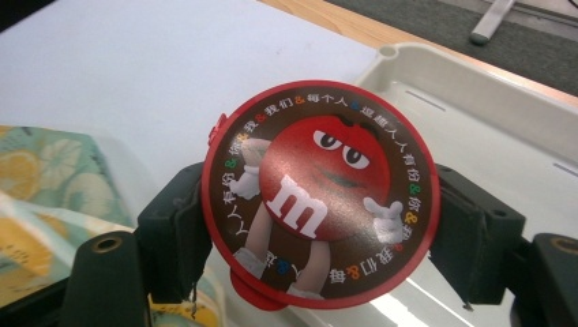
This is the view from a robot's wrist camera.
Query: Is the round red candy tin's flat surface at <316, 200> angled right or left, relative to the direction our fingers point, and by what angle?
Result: 0 degrees
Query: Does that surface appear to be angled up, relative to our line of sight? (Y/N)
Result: Y
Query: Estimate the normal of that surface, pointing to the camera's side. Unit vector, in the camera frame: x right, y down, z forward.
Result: x=0.01, y=-0.29, z=-0.96
